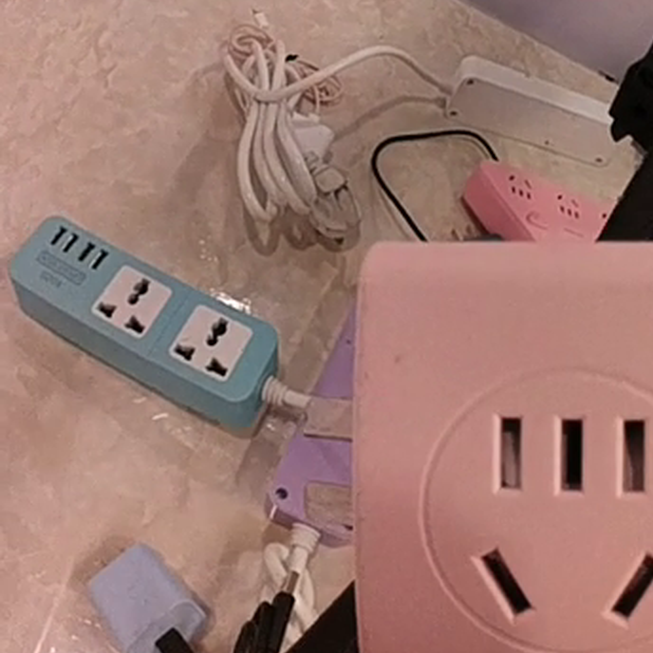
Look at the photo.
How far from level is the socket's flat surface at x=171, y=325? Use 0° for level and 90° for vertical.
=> 3 degrees.
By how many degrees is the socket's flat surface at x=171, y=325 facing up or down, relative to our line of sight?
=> Up by 31 degrees.
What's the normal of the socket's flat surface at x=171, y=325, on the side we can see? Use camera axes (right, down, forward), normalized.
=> x=0.17, y=-0.51, z=-0.84
